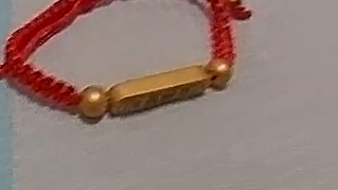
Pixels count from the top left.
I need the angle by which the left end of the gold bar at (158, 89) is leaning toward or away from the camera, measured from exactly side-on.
toward the camera by 26 degrees

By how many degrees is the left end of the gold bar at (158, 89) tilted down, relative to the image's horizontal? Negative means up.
13

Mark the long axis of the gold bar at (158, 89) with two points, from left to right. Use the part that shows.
(106, 102) and (210, 77)

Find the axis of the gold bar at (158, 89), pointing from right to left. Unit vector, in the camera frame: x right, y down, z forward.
x=-0.87, y=0.21, z=-0.44

